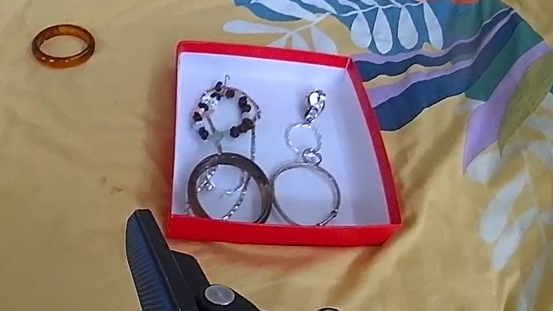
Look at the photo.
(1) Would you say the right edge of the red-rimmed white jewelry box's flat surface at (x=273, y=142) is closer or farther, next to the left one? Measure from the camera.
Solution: farther
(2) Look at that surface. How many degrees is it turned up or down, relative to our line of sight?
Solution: 40° up
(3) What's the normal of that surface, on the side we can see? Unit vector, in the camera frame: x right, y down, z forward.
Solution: x=0.27, y=-0.59, z=-0.76
